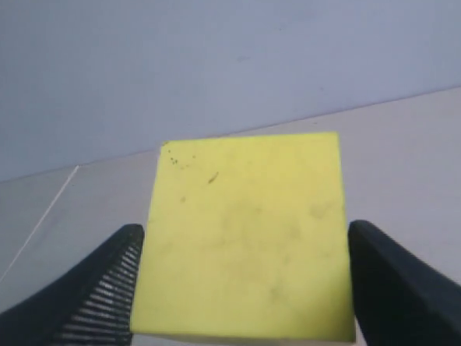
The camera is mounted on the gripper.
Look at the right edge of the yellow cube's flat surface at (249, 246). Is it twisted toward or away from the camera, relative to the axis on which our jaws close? Toward.
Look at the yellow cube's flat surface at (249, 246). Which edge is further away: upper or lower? Upper.
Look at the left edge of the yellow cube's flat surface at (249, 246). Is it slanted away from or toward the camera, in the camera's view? Away.
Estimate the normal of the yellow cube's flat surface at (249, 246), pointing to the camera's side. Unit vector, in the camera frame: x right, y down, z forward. x=-0.22, y=-0.47, z=-0.86
